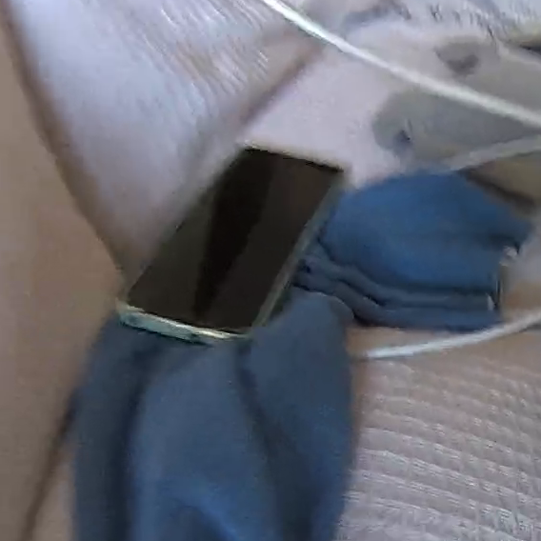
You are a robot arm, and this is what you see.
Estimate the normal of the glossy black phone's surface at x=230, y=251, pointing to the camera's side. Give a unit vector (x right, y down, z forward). x=-0.02, y=-0.80, z=-0.61
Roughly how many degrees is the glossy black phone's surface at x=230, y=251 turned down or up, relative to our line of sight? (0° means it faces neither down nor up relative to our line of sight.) 54 degrees up.
